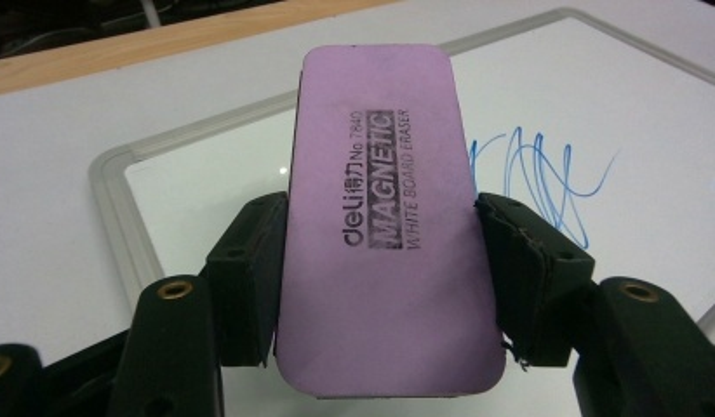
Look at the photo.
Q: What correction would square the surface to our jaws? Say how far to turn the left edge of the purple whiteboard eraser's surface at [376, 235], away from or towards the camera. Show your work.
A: Normal (right, down, forward): [0.01, -0.42, -0.91]
Line between the fingertips: [1.00, 0.00, 0.03]
Result: turn it towards the camera by 1°
